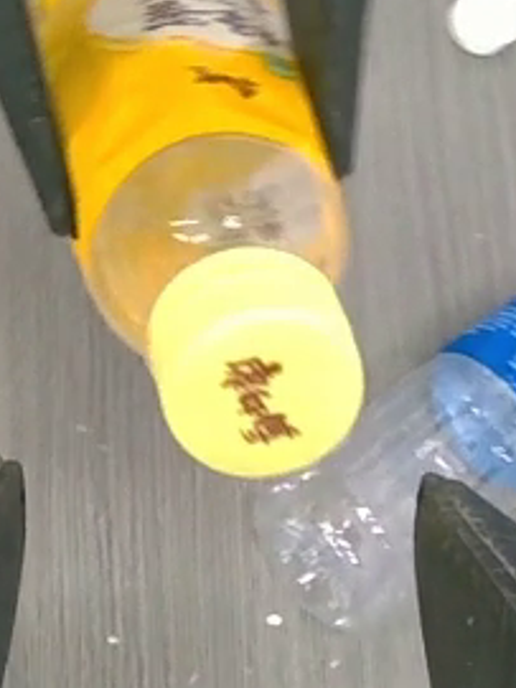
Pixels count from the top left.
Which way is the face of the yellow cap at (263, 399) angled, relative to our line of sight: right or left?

right

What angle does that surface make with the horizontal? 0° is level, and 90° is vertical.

42°

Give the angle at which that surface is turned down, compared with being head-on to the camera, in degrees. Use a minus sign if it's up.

30

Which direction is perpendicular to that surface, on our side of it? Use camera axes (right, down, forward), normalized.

[0.15, 0.45, -0.88]

